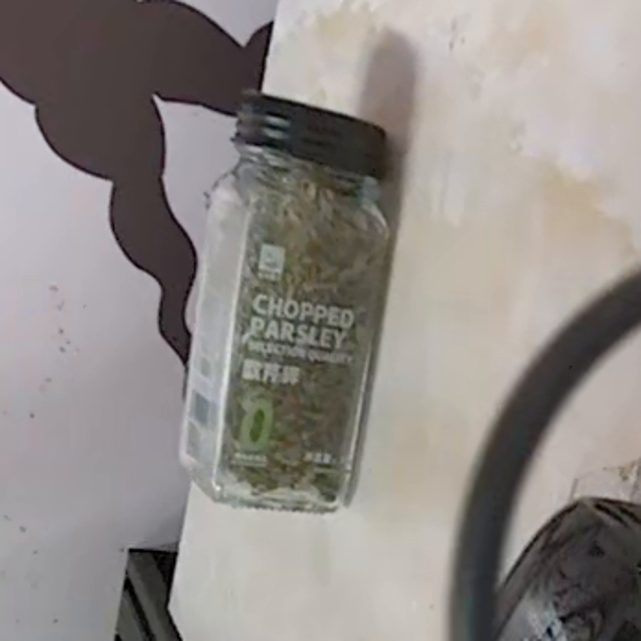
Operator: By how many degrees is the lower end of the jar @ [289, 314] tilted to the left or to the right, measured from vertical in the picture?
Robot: to the left by 7°
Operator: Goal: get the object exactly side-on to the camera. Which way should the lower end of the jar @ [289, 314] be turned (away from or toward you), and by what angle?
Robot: turn it toward me by 1°
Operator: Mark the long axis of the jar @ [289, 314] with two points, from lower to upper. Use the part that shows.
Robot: [265, 509] and [314, 106]
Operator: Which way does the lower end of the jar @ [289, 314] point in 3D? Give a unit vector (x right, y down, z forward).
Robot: x=-0.16, y=0.99, z=0.03
